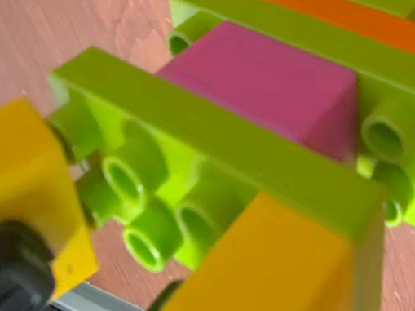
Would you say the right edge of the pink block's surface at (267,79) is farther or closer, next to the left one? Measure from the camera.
closer
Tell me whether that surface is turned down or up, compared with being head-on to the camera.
up
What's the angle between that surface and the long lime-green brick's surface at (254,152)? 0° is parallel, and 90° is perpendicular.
3°
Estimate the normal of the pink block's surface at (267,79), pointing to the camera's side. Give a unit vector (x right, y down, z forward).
(-0.17, -0.64, -0.75)
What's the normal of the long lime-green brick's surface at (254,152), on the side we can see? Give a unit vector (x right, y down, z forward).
(-0.14, -0.67, -0.73)
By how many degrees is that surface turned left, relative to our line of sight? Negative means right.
7
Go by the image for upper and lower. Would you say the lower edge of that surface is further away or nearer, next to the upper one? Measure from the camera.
nearer
